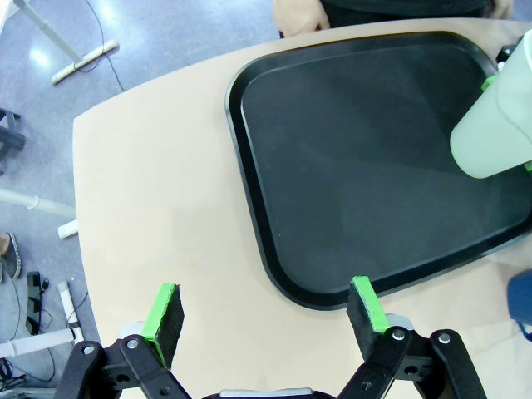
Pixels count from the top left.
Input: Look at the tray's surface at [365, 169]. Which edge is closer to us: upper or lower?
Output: The lower edge.
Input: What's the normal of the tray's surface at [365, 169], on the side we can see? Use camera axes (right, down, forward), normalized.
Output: (-0.09, -0.20, -0.98)
